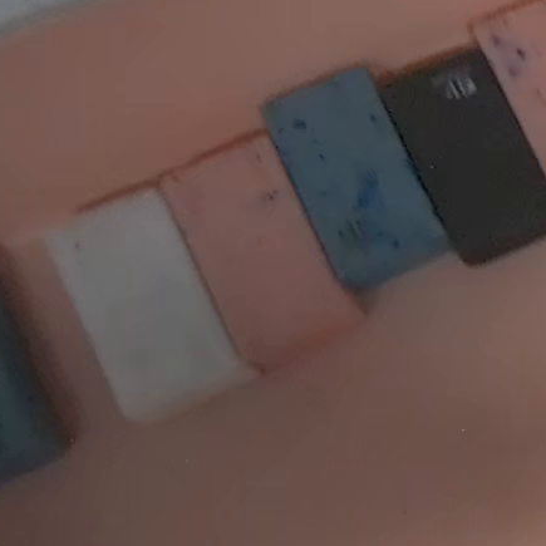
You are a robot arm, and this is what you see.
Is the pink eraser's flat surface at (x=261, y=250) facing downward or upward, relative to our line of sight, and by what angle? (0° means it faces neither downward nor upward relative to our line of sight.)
Up by 21 degrees.
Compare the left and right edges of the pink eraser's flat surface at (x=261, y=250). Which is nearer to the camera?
Right.
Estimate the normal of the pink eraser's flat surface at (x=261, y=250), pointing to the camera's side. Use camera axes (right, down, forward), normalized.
[-0.47, -0.29, -0.83]
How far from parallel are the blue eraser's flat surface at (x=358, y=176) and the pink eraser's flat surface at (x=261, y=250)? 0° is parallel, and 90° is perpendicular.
3 degrees.
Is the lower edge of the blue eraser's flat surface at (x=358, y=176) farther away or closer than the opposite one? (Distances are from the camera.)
Closer.
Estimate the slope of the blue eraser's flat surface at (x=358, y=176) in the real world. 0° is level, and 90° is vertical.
4 degrees.
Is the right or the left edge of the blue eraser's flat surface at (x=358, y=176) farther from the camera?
Left.
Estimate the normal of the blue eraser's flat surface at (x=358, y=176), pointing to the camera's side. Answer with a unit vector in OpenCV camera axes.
[-0.46, -0.34, -0.82]
